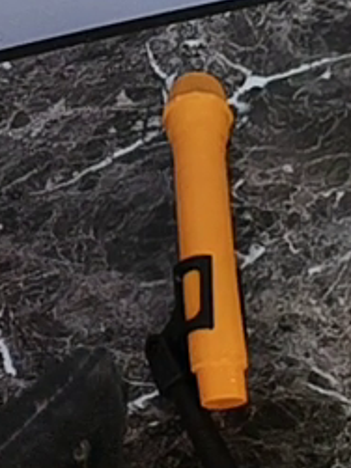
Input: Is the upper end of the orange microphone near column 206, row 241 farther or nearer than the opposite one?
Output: farther
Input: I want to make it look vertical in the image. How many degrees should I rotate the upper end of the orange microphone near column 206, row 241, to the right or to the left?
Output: turn it 5 degrees to the right
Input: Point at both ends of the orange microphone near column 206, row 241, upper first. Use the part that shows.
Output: column 195, row 73 and column 224, row 409
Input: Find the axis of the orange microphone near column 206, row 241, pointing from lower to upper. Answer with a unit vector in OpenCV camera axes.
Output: (-0.03, -0.86, 0.50)
